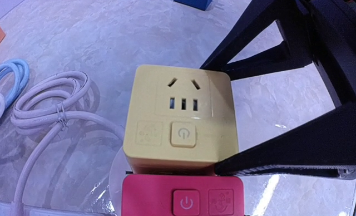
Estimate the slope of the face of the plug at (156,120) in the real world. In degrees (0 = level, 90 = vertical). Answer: 1 degree
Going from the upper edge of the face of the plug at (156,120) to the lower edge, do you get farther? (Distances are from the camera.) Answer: No
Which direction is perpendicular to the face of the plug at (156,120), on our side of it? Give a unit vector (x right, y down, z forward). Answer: [0.11, -0.49, -0.87]
